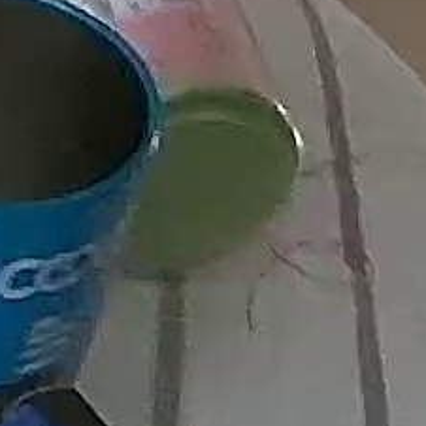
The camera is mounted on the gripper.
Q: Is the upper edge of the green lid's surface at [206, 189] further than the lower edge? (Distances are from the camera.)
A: Nope
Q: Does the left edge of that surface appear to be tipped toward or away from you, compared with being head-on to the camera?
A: Toward
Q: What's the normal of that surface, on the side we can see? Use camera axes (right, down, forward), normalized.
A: [0.30, 0.68, -0.67]
